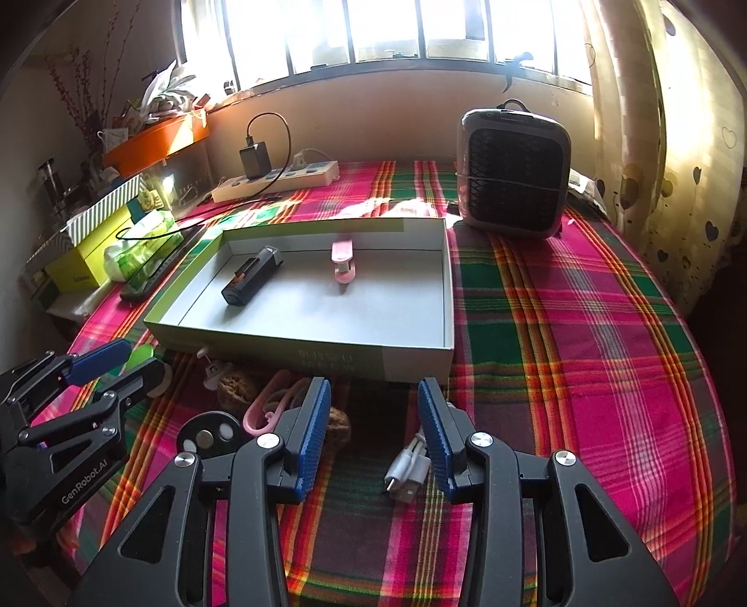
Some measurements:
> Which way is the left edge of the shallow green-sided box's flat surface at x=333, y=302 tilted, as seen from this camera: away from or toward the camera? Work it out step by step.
Normal (right, down, forward): (-0.10, -0.71, -0.70)
Result: Away
